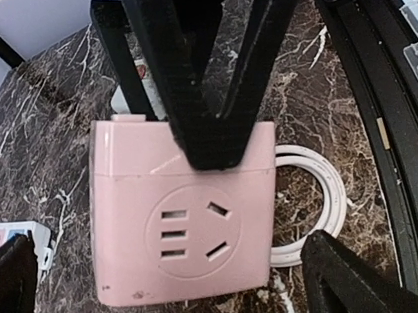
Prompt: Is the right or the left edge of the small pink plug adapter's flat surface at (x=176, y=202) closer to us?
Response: Left

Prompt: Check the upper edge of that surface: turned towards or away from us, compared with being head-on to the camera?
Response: Towards

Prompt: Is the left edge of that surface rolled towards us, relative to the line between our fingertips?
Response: Yes

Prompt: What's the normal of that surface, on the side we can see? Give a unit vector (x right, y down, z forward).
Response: [0.37, 0.11, -0.92]

